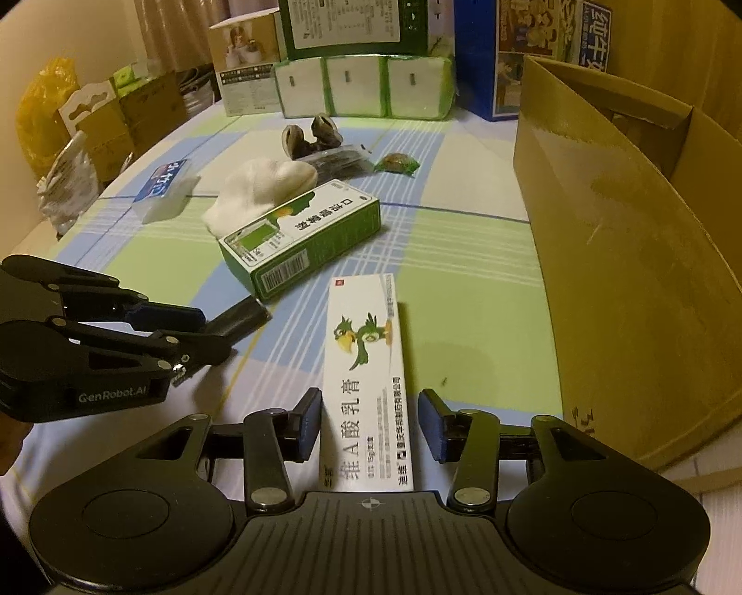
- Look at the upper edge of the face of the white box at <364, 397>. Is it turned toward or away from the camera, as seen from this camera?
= Away
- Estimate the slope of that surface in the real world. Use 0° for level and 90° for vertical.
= 0 degrees
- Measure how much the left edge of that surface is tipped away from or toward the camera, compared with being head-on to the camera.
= 5 degrees away
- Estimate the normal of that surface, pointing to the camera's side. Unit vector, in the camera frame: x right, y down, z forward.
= (-0.07, -0.65, -0.76)
